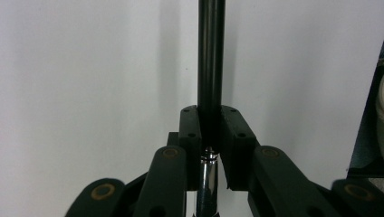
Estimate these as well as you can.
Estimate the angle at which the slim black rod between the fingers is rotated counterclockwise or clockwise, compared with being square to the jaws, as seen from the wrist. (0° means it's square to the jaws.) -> 0 degrees
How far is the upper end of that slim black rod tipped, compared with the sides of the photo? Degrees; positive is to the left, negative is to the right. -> -2
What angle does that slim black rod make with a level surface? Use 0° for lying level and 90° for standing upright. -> 4 degrees
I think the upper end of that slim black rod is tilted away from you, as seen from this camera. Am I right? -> No
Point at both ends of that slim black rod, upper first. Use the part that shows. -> (212, 0) and (207, 150)
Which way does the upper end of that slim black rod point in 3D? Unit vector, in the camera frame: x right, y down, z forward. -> x=0.01, y=-0.96, z=-0.28
